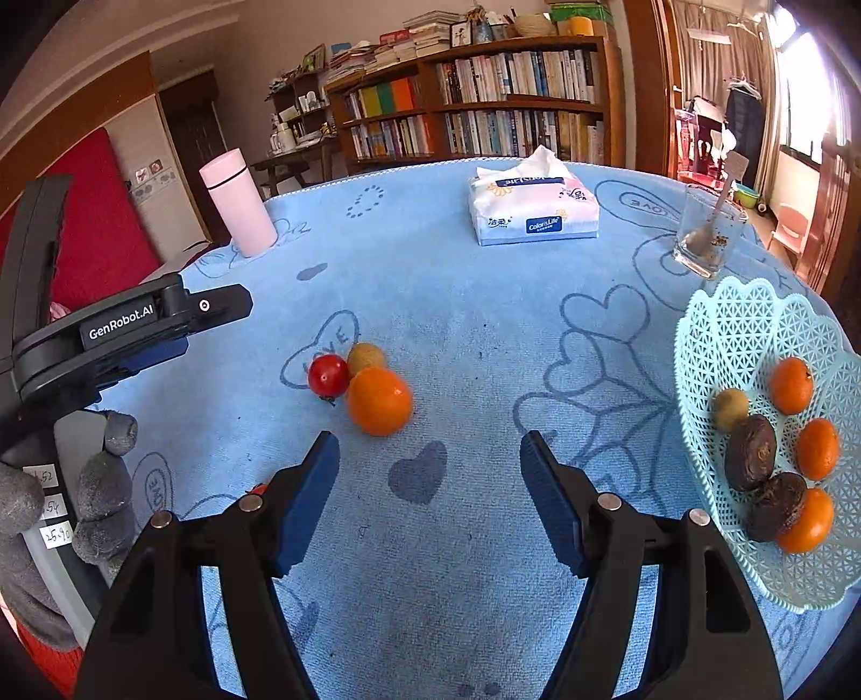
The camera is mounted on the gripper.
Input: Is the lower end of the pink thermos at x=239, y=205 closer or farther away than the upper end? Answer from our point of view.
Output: farther away
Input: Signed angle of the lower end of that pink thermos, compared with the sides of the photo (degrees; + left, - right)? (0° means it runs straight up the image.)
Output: -24
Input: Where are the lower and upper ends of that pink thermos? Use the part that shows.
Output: x=262, y=254 and x=218, y=156
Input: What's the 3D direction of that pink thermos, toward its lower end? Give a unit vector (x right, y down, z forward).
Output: [0.12, 0.63, 0.77]
